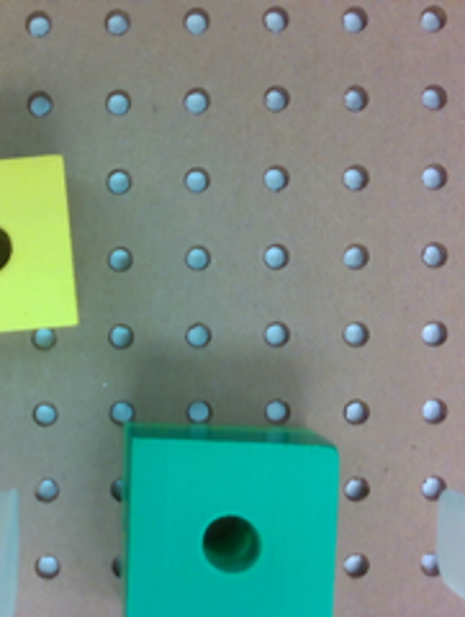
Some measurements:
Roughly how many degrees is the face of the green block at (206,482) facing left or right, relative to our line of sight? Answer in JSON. {"direction": "right", "degrees": 10}
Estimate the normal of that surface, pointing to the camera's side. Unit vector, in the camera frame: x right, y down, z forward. [0.21, 0.05, -0.98]
